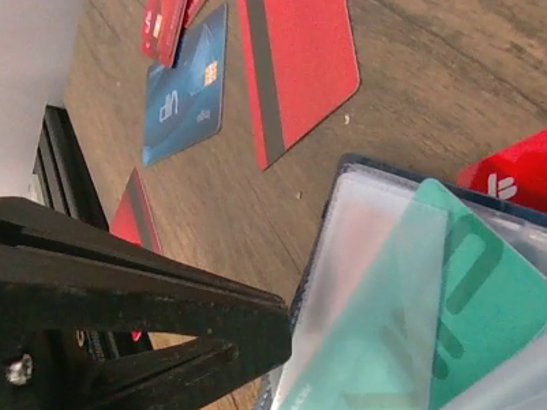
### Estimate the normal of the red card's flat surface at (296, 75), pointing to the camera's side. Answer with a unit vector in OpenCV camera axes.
x=-0.82, y=-0.15, z=-0.55

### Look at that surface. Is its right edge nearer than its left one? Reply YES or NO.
YES

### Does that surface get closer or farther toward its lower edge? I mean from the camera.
closer

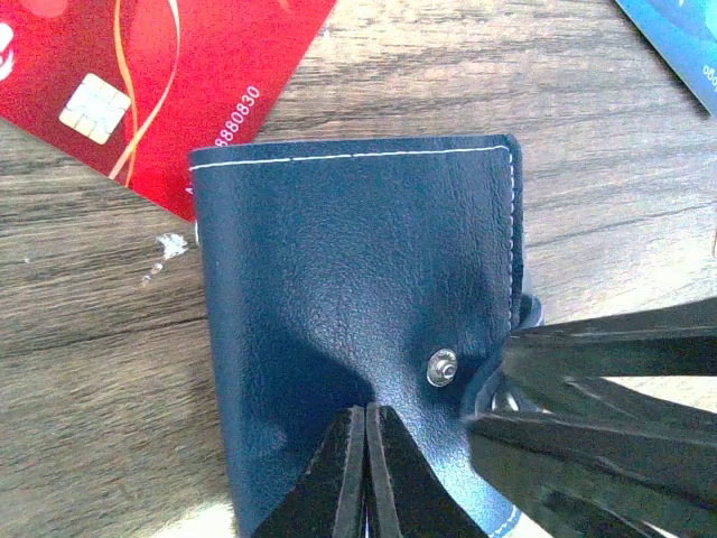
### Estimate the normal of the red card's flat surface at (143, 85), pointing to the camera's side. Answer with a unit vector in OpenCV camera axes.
x=0.41, y=0.09, z=-0.91

